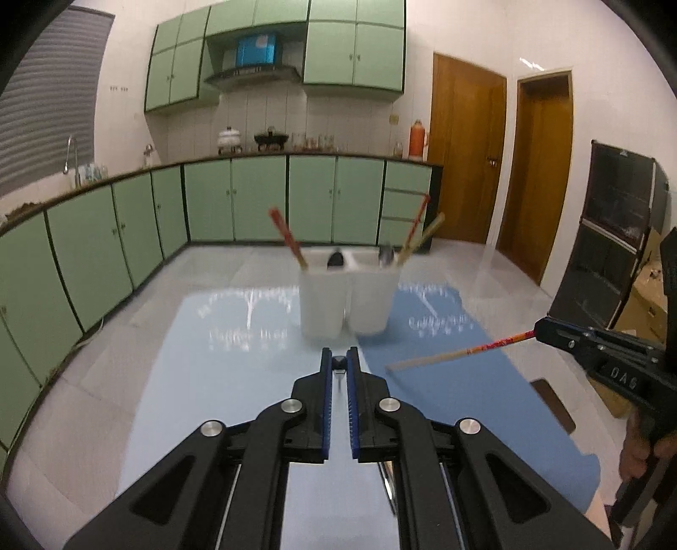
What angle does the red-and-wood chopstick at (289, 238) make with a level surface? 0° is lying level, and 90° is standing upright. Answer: 61 deg
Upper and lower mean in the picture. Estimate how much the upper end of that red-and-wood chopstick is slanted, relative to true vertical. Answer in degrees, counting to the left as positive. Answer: 25
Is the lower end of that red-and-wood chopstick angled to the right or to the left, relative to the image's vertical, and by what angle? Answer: Right by 30 deg
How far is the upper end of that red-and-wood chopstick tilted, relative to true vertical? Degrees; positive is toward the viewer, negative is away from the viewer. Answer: 17
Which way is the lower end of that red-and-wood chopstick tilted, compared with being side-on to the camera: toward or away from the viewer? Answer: Away
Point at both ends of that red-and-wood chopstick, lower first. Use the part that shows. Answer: (306, 269) and (271, 208)
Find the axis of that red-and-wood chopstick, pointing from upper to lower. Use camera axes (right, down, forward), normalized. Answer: x=0.31, y=0.65, z=0.70
